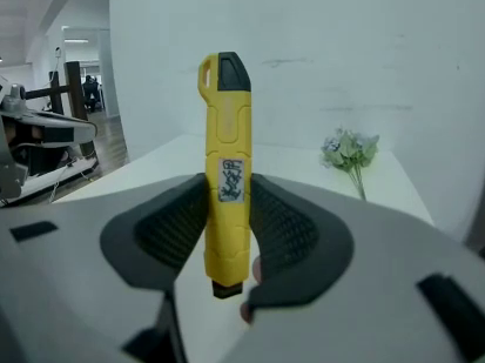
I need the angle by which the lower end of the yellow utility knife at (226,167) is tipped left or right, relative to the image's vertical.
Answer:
2° right.
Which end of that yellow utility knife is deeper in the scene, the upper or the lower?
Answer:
The lower end.
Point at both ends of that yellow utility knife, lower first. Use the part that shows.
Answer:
(232,297) and (222,53)
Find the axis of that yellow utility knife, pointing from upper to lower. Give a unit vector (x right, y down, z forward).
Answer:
x=0.04, y=0.97, z=0.24
